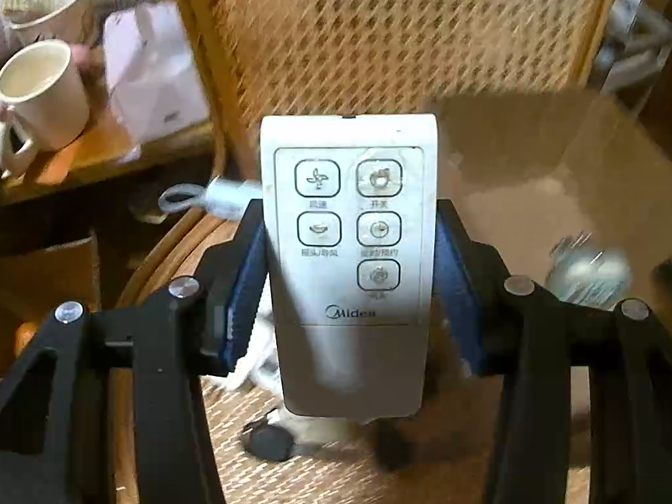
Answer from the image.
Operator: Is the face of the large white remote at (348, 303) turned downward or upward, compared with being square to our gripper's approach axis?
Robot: up
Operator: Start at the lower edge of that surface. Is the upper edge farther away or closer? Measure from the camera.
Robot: closer
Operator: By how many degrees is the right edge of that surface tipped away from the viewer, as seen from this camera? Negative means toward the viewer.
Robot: 0
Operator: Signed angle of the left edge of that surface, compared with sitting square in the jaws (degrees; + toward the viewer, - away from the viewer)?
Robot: 0
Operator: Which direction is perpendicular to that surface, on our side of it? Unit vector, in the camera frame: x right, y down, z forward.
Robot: [-0.02, 0.27, -0.96]
